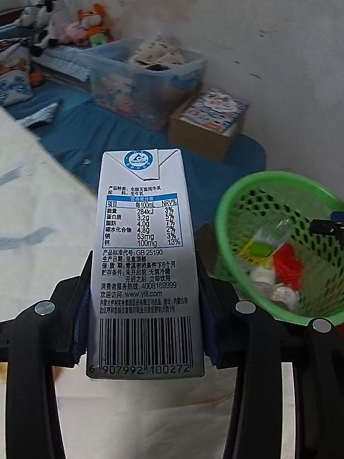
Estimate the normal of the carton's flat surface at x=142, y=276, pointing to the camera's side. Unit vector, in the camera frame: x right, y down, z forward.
x=0.09, y=-0.46, z=-0.88

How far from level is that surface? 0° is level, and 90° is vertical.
8°

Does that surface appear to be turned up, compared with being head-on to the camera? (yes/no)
Yes

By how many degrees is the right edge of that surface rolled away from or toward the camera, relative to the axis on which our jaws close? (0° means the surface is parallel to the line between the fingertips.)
Toward the camera by 1°

